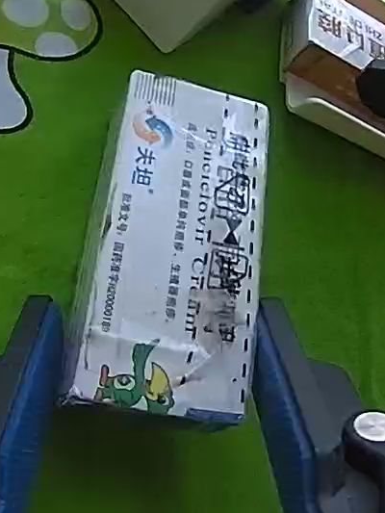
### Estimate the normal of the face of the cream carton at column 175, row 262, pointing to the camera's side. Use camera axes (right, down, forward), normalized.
x=0.33, y=-0.28, z=-0.90

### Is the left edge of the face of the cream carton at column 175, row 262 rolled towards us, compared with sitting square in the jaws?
yes

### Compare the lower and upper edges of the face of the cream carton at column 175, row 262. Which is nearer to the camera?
lower

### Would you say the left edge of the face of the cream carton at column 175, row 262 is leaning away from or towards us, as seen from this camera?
towards

